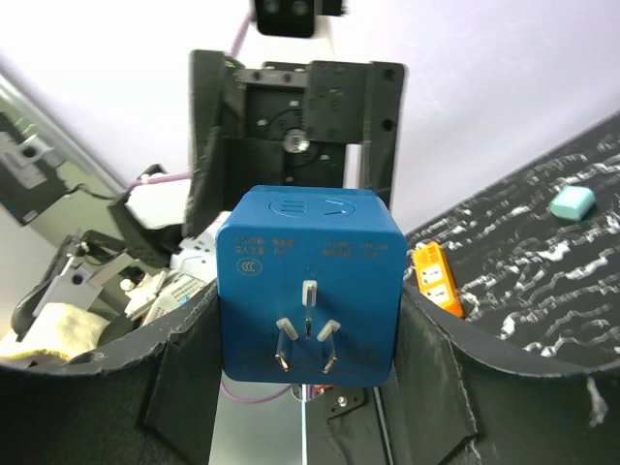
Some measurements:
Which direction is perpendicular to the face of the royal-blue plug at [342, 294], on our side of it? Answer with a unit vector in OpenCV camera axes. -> [-0.05, 0.24, -0.97]
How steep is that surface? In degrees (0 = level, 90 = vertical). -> 74 deg
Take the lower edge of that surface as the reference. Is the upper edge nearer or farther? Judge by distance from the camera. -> Nearer
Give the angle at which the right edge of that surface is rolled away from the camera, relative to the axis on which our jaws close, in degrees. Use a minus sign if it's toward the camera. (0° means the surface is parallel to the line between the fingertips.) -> -2
